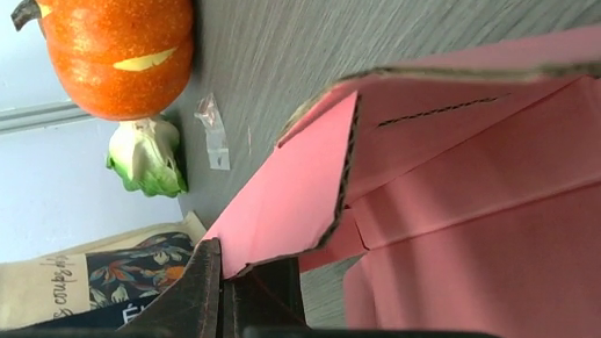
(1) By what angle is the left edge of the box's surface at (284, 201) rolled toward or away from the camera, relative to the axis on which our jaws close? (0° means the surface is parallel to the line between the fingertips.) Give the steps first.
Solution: Normal (right, down, forward): [-0.89, -0.32, -0.34]
Line between the fingertips: [0.99, 0.01, 0.15]
Result: 69° away
